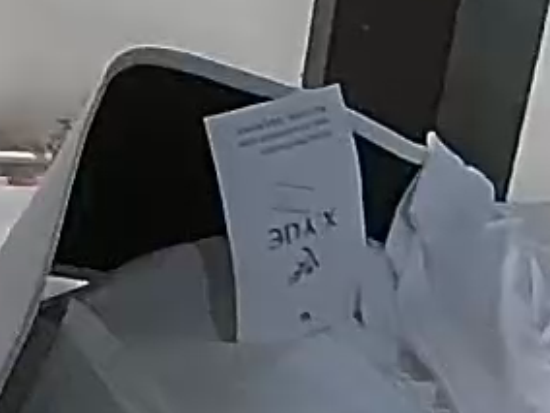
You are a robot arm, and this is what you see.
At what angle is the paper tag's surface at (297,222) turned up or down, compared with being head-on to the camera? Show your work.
Normal (right, down, forward): x=0.60, y=0.03, z=-0.80
Result: down by 3°
